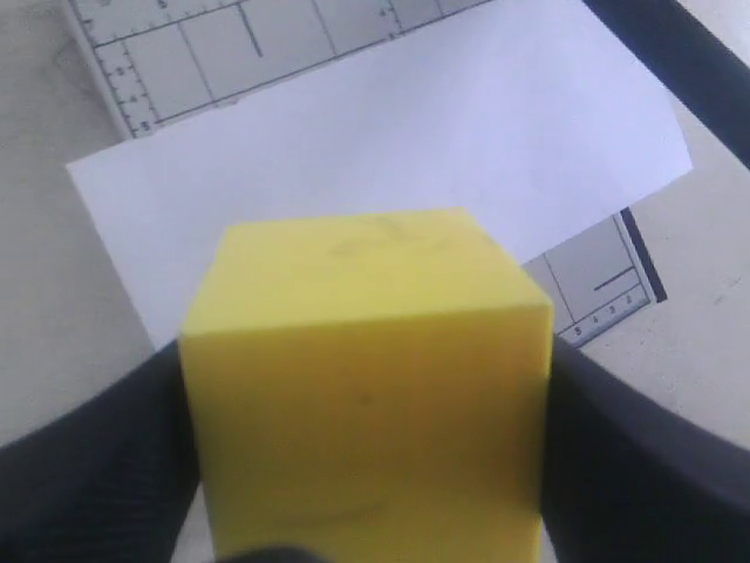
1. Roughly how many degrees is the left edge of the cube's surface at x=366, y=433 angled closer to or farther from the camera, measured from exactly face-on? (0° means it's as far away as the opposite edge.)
Closer by 7 degrees.
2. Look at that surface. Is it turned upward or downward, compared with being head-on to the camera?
Down.
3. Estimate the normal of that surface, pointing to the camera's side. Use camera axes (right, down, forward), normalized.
[0.12, 0.32, -0.94]
